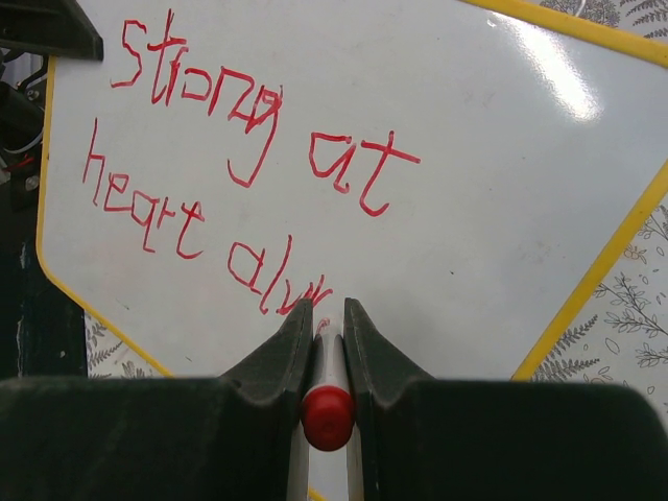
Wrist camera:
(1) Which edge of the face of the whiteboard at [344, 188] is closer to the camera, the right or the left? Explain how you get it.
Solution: Normal (right, down, forward): (-0.43, 0.19, -0.88)
Result: the right edge
